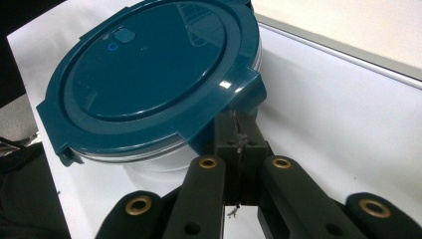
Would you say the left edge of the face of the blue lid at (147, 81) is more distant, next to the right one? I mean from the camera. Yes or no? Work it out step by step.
Normal (right, down, forward): x=-0.25, y=-0.50, z=-0.83
Result: yes
